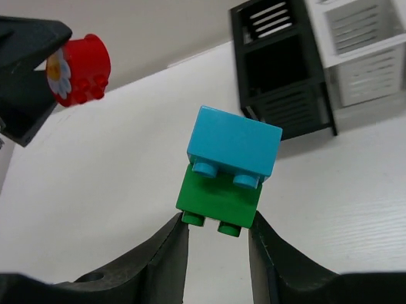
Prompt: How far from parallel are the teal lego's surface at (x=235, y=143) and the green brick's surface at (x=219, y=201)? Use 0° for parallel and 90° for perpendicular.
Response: 6 deg

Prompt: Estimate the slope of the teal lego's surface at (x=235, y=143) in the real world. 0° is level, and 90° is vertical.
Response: 32 deg

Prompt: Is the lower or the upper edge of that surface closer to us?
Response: Lower

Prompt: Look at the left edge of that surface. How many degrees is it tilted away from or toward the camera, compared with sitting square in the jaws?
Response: Toward by 5 deg

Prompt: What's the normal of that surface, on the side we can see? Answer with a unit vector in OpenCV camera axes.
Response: x=-0.01, y=-0.25, z=-0.97

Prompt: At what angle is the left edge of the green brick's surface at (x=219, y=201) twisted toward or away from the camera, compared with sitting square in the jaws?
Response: Toward by 4 deg

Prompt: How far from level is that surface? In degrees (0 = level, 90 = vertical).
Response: 34 deg

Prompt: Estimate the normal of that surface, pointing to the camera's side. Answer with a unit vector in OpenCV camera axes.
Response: x=-0.02, y=-0.14, z=-0.99

